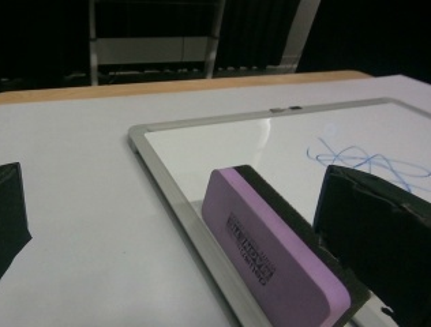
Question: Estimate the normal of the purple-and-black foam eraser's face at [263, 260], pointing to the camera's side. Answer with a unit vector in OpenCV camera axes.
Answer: [-0.83, 0.10, -0.54]

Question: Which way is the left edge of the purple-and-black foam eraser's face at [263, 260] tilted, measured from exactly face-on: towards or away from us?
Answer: away

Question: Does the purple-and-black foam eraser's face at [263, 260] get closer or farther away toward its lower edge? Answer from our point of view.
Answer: farther away

